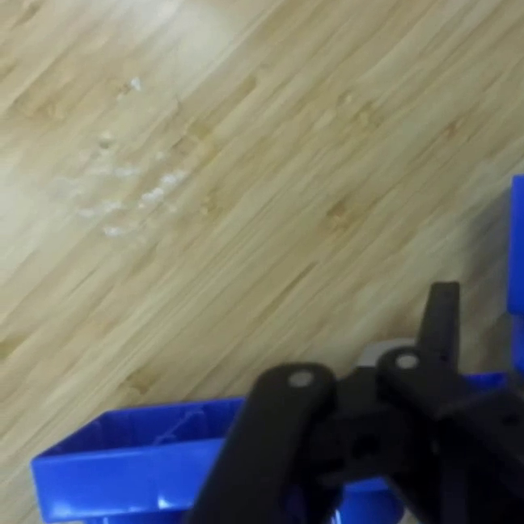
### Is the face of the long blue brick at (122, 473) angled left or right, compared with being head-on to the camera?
Left.

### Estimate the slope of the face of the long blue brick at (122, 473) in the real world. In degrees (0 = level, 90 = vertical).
2°.

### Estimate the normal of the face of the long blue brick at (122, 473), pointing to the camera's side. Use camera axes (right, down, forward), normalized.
x=-0.36, y=0.01, z=-0.93

